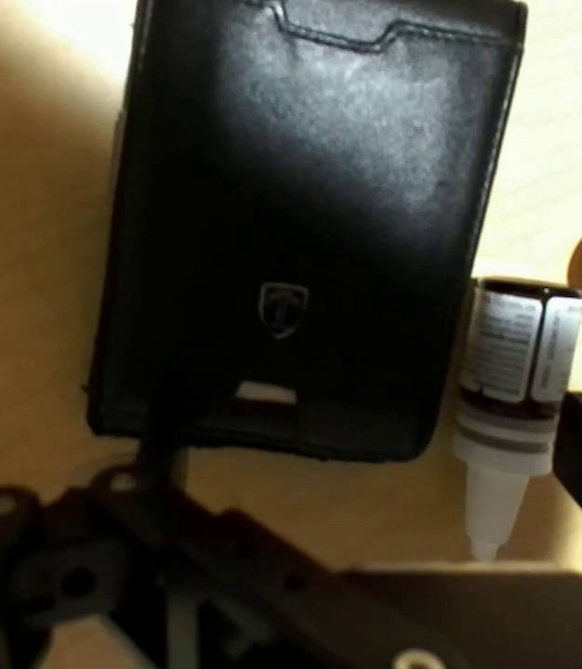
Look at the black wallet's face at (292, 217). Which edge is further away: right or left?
Right.
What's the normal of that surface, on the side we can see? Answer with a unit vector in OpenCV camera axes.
(0.18, 0.20, -0.96)
